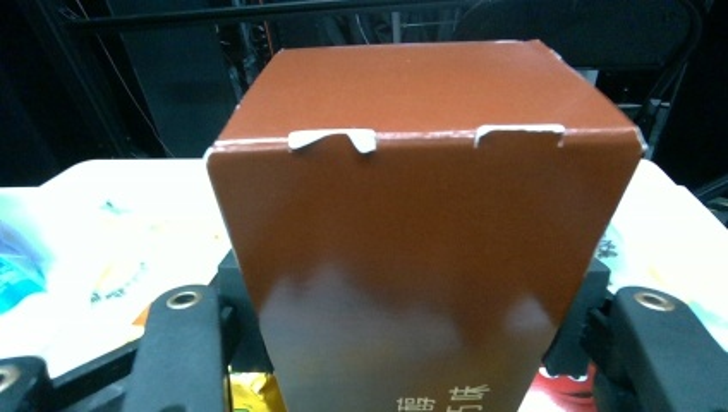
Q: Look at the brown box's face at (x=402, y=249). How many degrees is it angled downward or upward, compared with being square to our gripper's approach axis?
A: down by 19 deg
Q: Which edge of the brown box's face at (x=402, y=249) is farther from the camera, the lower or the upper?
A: lower
